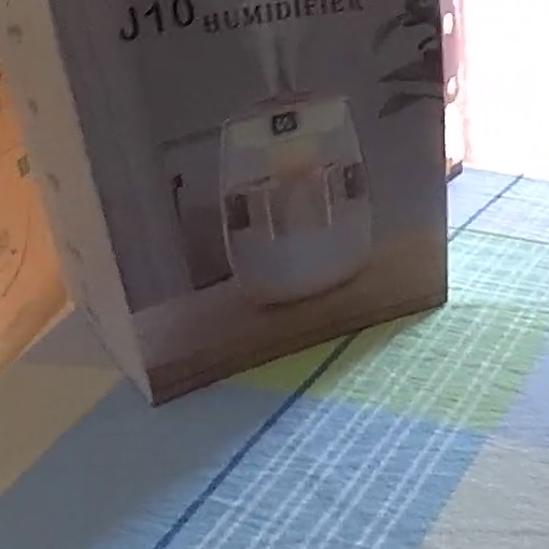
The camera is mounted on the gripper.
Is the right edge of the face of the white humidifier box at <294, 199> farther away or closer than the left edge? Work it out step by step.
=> Normal (right, down, forward): [0.43, 0.34, -0.84]
Result: farther away
